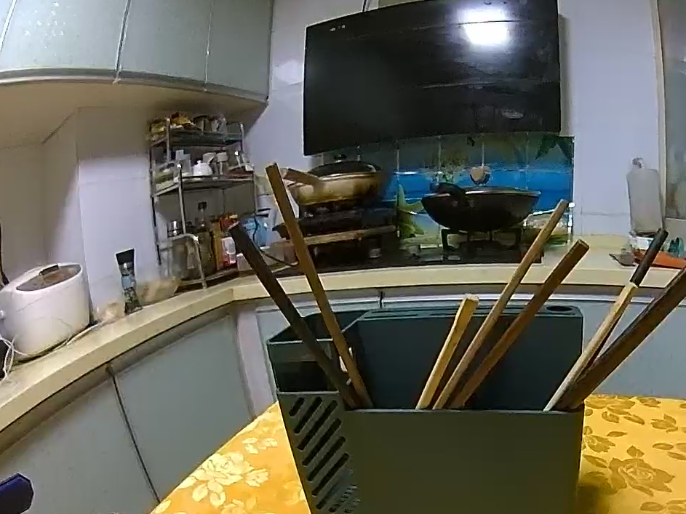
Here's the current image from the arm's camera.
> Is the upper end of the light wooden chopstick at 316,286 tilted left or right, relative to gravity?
left
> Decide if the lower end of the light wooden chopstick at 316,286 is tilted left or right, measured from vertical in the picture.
right
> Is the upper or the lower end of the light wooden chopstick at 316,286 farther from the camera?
the lower end
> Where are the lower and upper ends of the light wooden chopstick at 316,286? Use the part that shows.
369,407 and 270,165
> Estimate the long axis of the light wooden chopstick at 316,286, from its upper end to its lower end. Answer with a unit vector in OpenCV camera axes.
x=0.35, y=0.91, z=0.24
